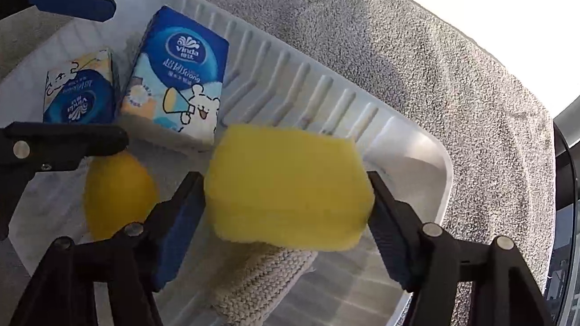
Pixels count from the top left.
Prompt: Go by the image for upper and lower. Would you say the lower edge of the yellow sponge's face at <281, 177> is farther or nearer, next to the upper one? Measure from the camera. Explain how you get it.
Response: Normal (right, down, forward): [0.04, -0.76, -0.64]
Result: Nearer.

